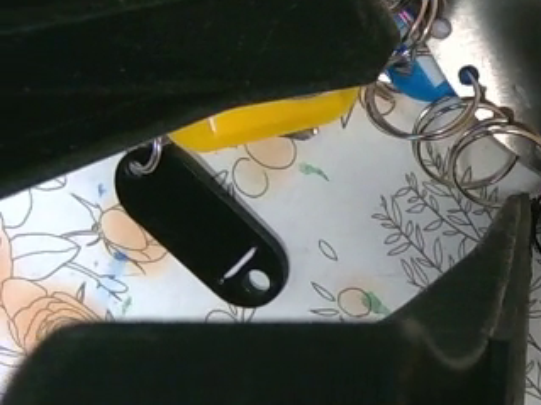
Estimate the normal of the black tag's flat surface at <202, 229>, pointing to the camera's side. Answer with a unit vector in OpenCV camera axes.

(-0.39, 0.33, -0.86)

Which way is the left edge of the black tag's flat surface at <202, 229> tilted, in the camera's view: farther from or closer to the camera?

Farther

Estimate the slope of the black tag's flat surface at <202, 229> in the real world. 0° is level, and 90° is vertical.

4°

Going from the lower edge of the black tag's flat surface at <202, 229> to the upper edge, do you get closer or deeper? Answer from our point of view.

Closer

